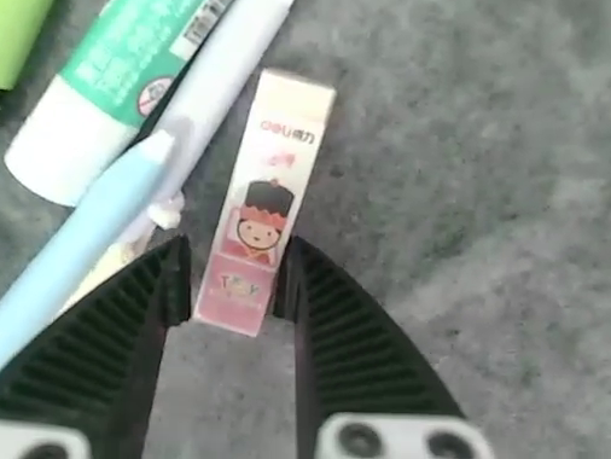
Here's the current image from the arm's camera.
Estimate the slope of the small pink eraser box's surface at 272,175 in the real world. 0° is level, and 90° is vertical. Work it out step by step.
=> Normal (right, down, forward): (-0.01, 0.41, -0.91)
Up: (0.15, 0.34, -0.93)
Result: 10 deg
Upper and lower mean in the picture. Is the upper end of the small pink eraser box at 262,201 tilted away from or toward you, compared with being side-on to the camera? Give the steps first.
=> Ends: upper 301,77; lower 223,328
Axis, lower to upper (right, down, forward): (0.31, -0.88, -0.36)
Result: Toward me
